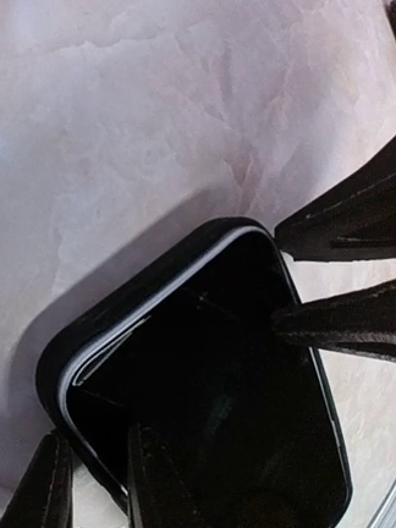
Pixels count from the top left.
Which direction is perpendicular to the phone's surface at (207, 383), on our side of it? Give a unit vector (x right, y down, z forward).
[0.62, 0.06, -0.78]

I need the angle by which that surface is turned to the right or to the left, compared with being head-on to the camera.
41 degrees to the right

